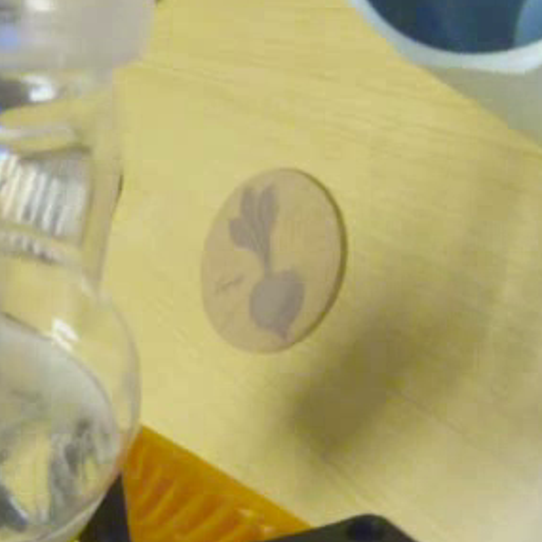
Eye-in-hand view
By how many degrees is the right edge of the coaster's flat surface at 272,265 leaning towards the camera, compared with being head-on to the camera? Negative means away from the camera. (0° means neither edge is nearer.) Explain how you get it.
Normal (right, down, forward): (-0.72, -0.14, -0.68)
Result: 47
